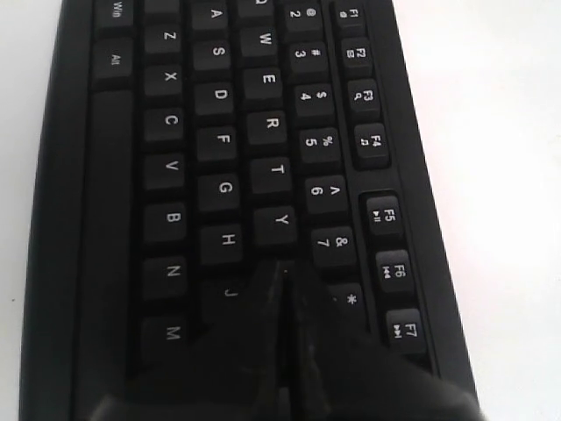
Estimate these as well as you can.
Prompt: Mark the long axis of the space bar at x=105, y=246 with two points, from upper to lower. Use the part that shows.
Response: x=108, y=89 and x=101, y=417

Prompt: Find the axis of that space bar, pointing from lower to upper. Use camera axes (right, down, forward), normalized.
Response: [-0.11, -0.95, 0.29]

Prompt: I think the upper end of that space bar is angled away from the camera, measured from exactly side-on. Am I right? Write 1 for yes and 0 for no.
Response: 1

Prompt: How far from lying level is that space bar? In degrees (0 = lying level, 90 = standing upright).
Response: 0°

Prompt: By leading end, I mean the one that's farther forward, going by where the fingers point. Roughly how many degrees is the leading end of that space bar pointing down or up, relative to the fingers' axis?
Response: up by 50°

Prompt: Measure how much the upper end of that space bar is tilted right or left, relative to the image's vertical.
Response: right by 1°

